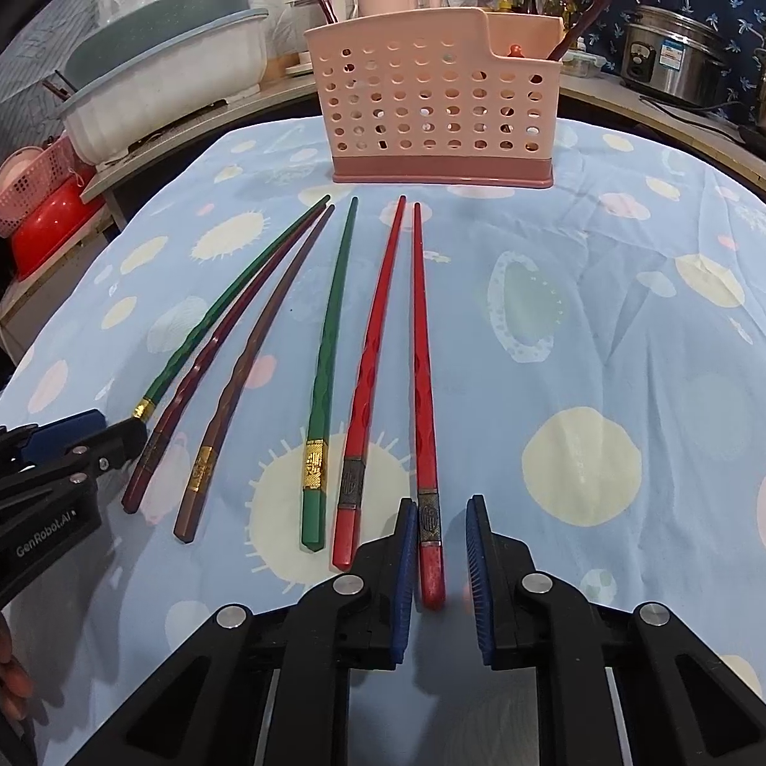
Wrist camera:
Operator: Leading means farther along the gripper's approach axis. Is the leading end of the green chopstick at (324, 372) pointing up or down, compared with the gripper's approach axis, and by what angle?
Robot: Up by 43 deg.
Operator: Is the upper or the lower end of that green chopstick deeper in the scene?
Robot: The upper end.
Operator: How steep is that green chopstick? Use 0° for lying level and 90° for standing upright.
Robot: 1 deg.
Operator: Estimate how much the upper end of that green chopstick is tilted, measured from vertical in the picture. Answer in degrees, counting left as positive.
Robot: -7
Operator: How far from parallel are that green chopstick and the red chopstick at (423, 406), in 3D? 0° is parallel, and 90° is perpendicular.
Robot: 1 deg.
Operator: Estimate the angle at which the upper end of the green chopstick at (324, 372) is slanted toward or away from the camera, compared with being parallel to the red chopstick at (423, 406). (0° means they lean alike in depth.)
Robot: Away from the camera by 1 deg.
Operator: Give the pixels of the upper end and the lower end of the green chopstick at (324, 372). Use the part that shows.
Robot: (355, 197) and (312, 551)
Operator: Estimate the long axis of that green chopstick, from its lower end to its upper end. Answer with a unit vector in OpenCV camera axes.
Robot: (0.00, -0.79, 0.61)
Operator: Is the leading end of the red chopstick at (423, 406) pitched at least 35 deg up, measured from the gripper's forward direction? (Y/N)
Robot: Y
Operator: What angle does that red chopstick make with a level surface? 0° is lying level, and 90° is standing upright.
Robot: 1 deg.
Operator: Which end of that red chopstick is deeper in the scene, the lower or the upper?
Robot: The upper end.
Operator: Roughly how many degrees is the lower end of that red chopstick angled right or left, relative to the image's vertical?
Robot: Right by 2 deg.
